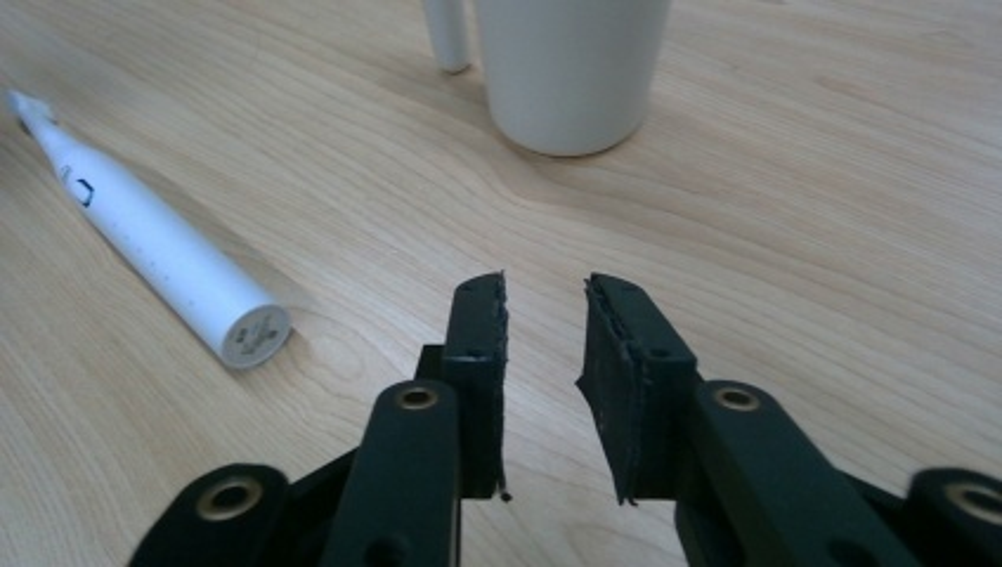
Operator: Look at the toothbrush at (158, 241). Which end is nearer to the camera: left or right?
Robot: The right end.
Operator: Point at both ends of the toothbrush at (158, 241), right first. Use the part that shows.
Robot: (273, 353) and (5, 94)
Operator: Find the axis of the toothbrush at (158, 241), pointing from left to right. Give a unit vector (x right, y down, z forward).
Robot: (0.76, 0.50, -0.41)
